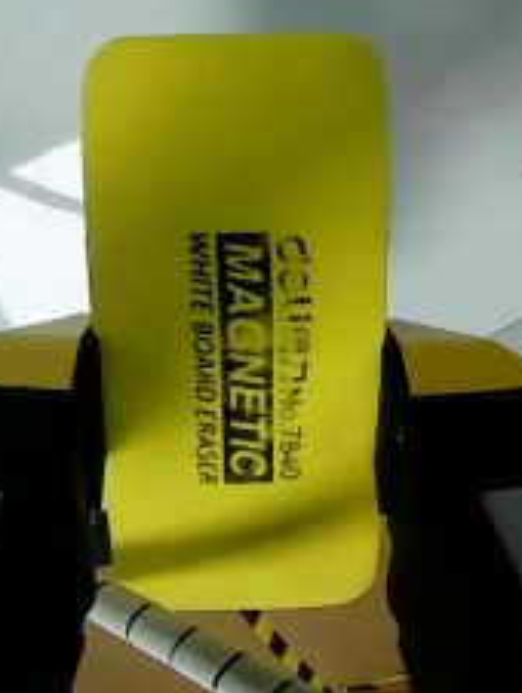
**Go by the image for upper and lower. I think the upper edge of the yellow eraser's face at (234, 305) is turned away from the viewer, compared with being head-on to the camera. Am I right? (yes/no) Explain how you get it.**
Normal (right, down, forward): [0.04, 0.30, -0.95]
Result: No.

